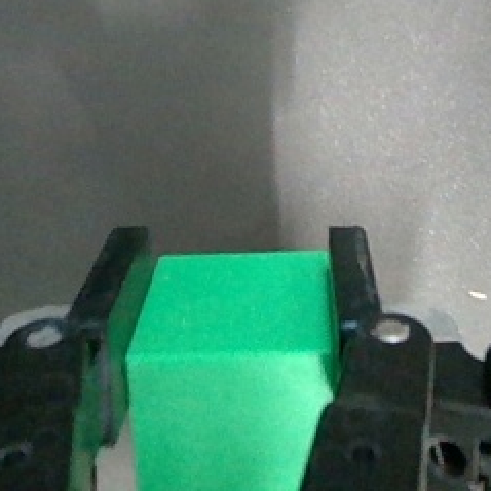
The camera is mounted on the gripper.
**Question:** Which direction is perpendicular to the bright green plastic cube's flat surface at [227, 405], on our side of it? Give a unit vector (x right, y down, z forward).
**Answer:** (-0.07, 0.46, -0.89)

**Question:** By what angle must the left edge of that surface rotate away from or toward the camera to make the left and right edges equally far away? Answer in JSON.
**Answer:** {"turn": "toward", "degrees": 6}

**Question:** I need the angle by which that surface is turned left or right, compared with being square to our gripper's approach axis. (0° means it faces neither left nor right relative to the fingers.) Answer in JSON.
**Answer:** {"direction": "left", "degrees": 1}

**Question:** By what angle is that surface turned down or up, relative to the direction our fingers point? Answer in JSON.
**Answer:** {"direction": "down", "degrees": 5}

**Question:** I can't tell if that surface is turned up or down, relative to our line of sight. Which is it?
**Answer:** Down.

